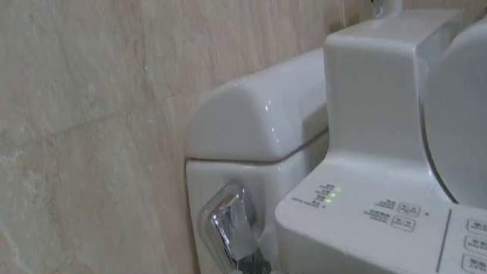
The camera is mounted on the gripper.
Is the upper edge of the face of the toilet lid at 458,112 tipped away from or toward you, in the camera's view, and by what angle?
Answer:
Toward me by 11 deg.
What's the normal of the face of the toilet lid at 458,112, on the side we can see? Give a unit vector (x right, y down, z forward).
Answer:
x=-0.71, y=0.24, z=-0.66
